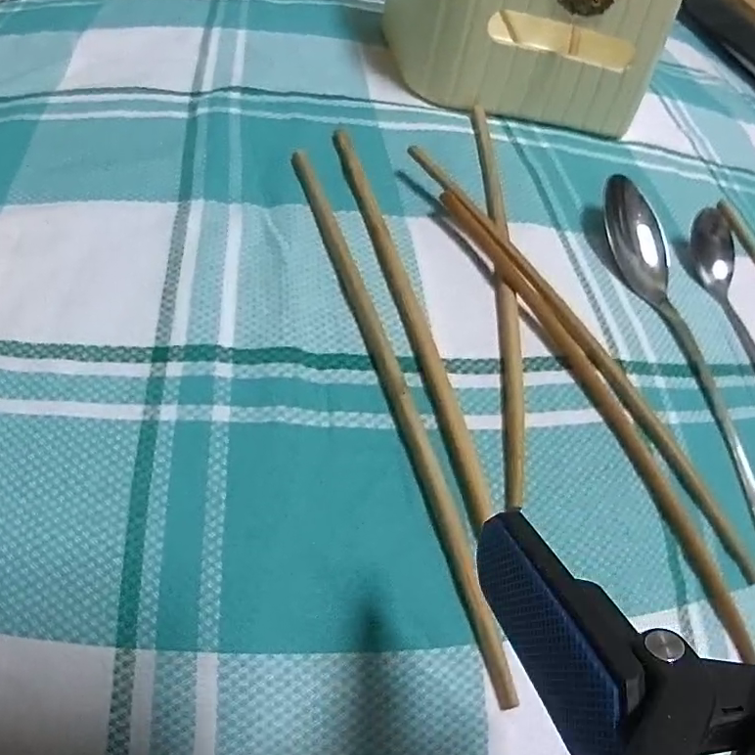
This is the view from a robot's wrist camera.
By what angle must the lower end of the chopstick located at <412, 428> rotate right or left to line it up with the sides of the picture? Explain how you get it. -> Ends: lower <506, 709>; upper <292, 153>
Result: Turn it left by 21 degrees.
